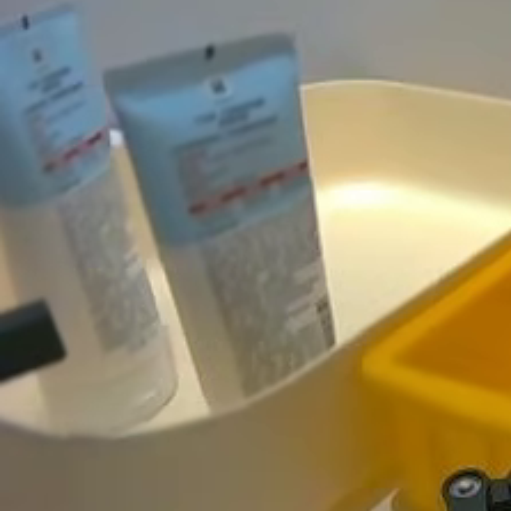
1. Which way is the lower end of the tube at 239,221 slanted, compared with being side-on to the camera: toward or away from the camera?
away
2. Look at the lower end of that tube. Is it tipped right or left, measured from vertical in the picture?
right
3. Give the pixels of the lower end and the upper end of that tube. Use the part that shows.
277,396 and 200,40
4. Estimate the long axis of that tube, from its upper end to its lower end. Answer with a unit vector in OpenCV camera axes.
(0.19, 0.95, 0.25)
